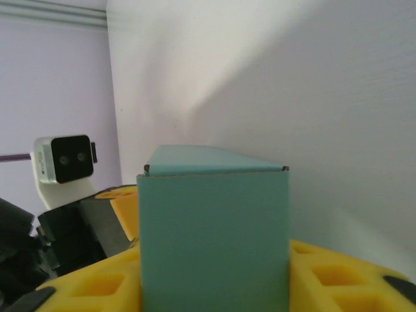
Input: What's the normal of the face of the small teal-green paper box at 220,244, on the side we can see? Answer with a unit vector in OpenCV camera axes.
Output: [0.09, 0.07, -0.99]
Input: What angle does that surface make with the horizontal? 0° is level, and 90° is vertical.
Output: 67 degrees
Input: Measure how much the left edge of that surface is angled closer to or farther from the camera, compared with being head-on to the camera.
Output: 8 degrees closer
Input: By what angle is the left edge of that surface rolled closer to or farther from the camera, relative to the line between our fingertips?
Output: 6 degrees closer
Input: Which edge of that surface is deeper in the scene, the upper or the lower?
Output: lower
